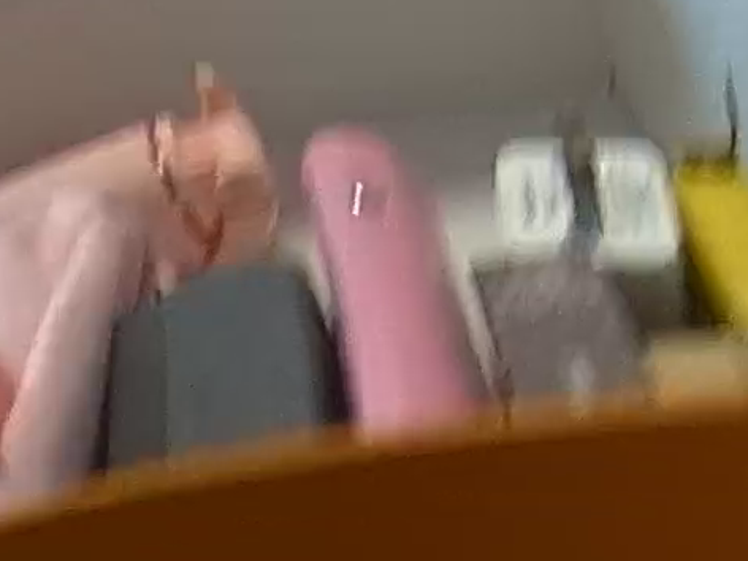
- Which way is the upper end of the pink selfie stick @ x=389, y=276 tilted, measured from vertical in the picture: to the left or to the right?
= left
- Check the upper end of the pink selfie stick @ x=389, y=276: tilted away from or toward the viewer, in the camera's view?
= away
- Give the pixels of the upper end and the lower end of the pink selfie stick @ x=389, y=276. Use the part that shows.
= x=346, y=126 and x=423, y=430
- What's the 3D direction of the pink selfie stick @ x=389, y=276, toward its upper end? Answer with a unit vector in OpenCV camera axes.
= x=-0.12, y=-0.67, z=0.73
